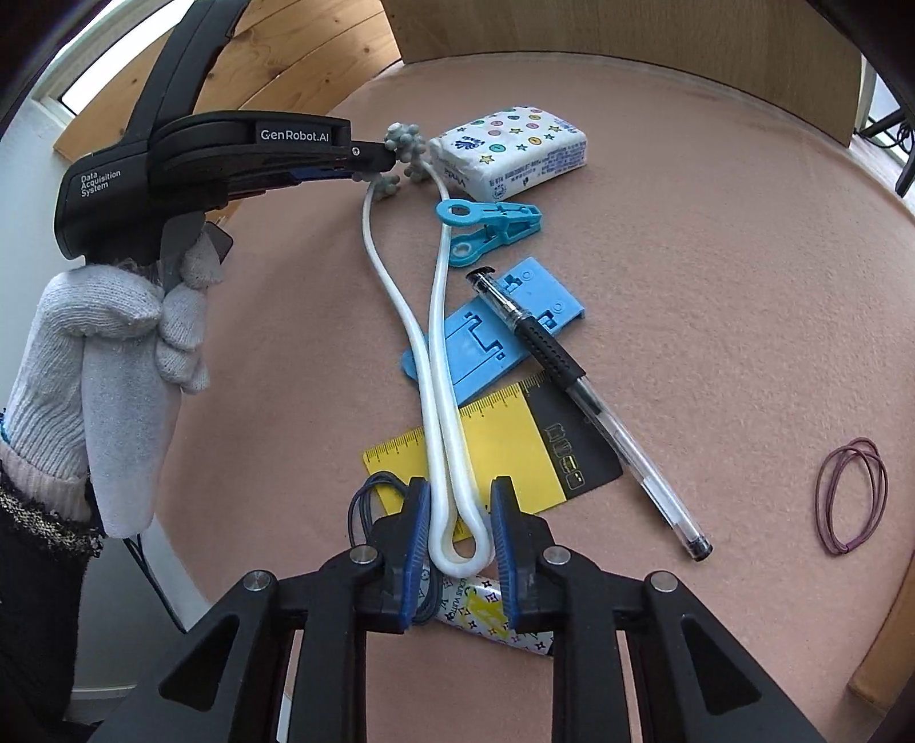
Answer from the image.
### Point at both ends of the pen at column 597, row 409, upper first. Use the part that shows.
column 471, row 271 and column 705, row 558

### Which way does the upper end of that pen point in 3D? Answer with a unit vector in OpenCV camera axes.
(-0.57, -0.73, 0.37)

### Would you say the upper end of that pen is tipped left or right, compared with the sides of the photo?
Left

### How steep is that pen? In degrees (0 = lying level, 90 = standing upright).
6 degrees

